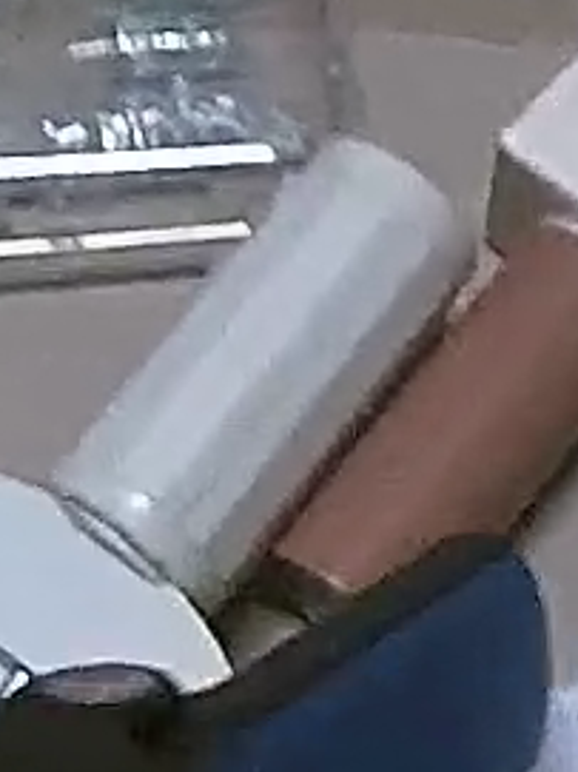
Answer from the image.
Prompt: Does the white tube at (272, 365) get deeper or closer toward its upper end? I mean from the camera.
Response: Deeper.

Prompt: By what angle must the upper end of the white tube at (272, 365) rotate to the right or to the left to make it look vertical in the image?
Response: Turn it 39° left.

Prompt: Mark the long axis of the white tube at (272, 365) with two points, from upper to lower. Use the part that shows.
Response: (425, 177) and (123, 556)

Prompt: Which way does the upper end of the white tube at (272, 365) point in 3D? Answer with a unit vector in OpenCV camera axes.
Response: x=0.60, y=-0.73, z=0.32

